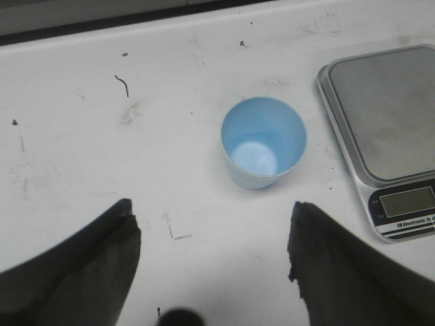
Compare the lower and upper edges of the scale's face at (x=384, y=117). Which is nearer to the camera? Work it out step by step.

Normal (right, down, forward): (0.00, -0.30, -0.95)
Result: lower

